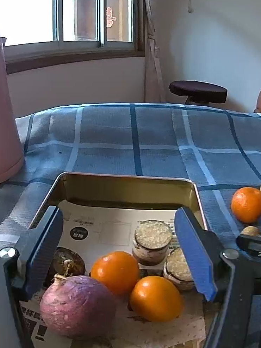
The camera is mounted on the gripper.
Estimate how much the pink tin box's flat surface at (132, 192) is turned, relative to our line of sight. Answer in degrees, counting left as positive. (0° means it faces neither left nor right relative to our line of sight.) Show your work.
Normal (right, down, forward): [-0.09, 0.60, -0.79]
Result: 6
